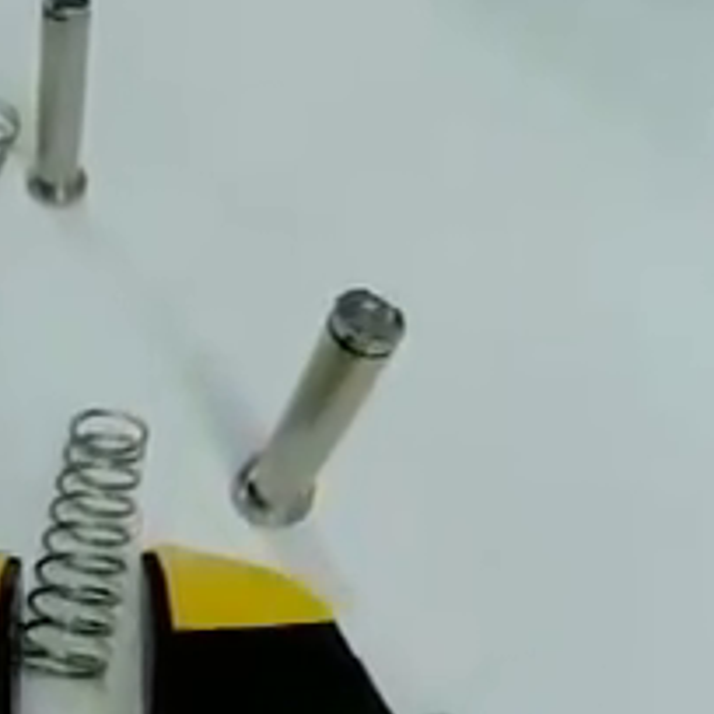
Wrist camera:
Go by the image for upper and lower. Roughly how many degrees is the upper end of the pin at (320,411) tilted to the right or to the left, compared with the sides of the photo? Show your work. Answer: Ends: upper (384,298); lower (250,521)
Result: to the right by 31 degrees
